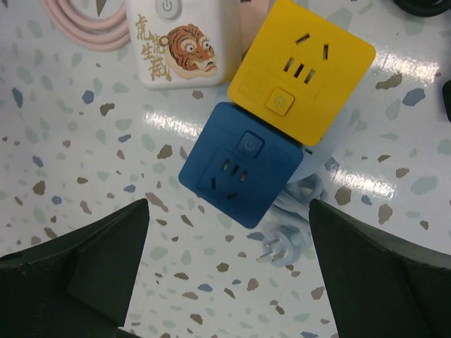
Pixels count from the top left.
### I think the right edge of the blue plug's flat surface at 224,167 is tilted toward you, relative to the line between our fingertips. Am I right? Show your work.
Normal (right, down, forward): (-0.28, 0.20, -0.94)
Line between the fingertips: (1.00, 0.00, -0.02)
Result: yep

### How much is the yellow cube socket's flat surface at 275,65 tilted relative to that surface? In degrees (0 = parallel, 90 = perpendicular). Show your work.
Normal (right, down, forward): (-0.25, 0.18, -0.95)
Other normal: (-0.28, 0.20, -0.94)
Result: 2 degrees

